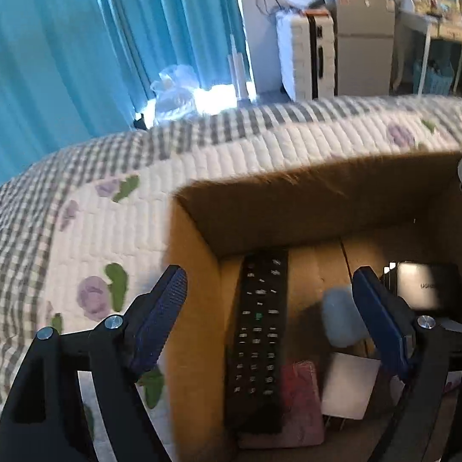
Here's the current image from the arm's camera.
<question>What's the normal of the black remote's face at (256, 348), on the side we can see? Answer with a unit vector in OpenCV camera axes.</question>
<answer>(-0.31, -0.57, -0.76)</answer>
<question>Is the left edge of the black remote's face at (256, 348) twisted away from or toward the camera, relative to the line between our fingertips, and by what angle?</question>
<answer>13° away</answer>
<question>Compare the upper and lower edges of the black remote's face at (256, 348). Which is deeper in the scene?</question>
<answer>upper</answer>
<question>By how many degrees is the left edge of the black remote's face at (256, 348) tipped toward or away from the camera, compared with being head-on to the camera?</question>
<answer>15° away</answer>
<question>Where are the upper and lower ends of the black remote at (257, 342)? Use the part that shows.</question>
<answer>(267, 248) and (247, 432)</answer>
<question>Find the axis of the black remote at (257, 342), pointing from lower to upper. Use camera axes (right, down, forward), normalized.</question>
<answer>(0.17, -0.82, 0.54)</answer>
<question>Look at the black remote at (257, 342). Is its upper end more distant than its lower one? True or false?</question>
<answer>true</answer>
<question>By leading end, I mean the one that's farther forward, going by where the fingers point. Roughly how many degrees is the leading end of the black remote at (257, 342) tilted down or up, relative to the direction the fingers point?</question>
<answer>34° up</answer>
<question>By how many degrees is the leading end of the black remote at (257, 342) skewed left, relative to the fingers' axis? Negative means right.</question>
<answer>-6</answer>
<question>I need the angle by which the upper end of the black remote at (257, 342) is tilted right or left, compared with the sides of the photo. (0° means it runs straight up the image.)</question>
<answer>6° right</answer>
